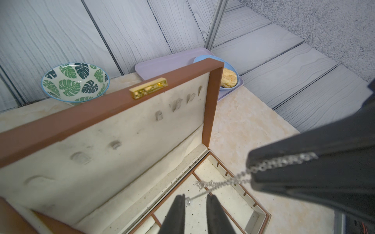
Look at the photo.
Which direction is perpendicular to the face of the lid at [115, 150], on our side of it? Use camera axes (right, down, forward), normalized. (0.71, 0.50, -0.50)
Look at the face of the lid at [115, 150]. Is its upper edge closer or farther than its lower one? closer
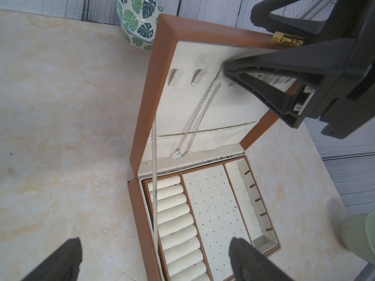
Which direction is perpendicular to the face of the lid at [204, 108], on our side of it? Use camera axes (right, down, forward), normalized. (0.45, 0.80, -0.41)
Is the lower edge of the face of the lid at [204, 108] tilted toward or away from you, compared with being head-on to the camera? away
